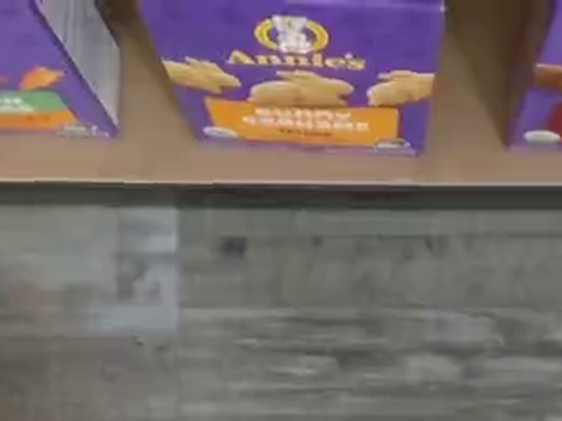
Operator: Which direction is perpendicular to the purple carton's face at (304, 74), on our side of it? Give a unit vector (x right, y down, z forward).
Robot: [-0.06, 0.96, -0.26]
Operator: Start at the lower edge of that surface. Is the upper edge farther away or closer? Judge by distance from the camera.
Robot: closer
